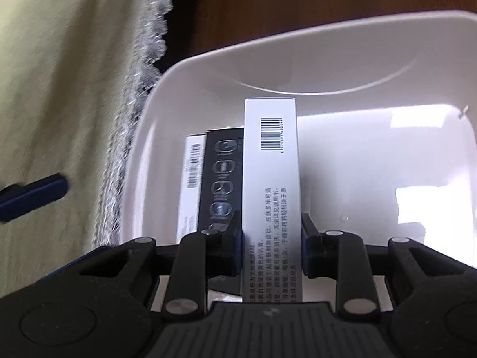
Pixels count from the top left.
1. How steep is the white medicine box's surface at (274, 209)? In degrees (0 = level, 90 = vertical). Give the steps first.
Normal (right, down, forward): x=-0.09, y=-0.25, z=-0.96
Up: x=-0.49, y=-0.19, z=-0.85
Result: 24°
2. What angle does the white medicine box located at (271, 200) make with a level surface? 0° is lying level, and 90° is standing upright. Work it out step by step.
Ends: upper (270, 97); lower (272, 302)
Axis, lower to upper (right, down, forward): x=0.02, y=-0.97, z=0.25
Up: x=-0.49, y=-0.19, z=-0.85
Result: 2°
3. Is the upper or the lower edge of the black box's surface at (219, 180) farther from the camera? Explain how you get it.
Normal (right, down, forward): x=-0.49, y=-0.19, z=-0.85
Result: upper
